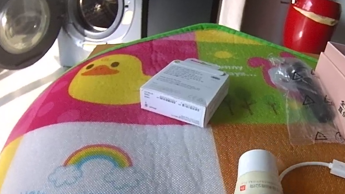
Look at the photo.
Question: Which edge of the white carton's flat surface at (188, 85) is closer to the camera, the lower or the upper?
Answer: the lower edge

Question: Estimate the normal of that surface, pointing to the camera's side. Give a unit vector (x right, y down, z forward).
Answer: x=0.01, y=-0.82, z=-0.57

